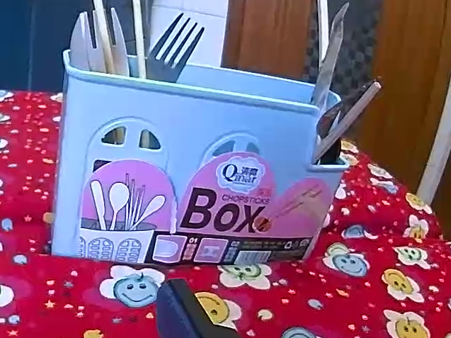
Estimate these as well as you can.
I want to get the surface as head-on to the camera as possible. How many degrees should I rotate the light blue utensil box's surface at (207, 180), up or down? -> Turn it up by 29 deg.
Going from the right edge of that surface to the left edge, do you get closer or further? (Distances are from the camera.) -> Closer.
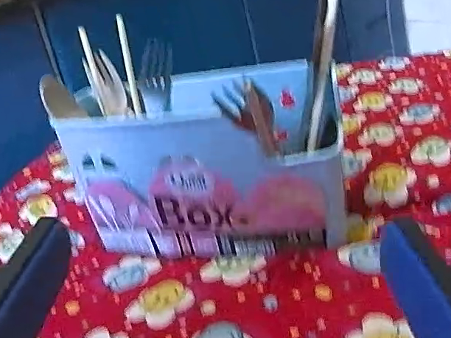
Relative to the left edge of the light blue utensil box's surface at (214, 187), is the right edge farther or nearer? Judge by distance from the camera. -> Nearer.
